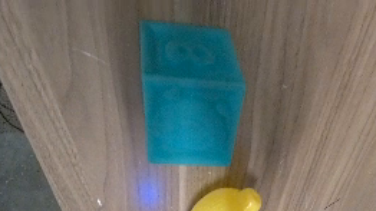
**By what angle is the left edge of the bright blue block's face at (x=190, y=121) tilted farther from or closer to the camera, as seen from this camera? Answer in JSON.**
{"direction": "closer", "degrees": 2}

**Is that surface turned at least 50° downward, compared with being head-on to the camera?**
no

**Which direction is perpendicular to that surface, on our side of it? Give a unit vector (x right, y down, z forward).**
(0.03, 0.50, -0.86)

